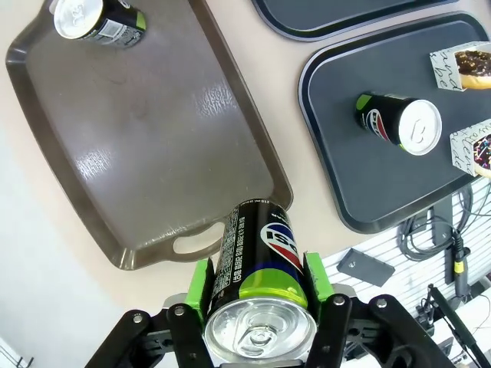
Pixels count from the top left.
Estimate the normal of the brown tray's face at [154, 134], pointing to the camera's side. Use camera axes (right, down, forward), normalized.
(0.01, 0.37, -0.93)
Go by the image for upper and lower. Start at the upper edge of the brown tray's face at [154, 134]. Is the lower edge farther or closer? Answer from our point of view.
farther
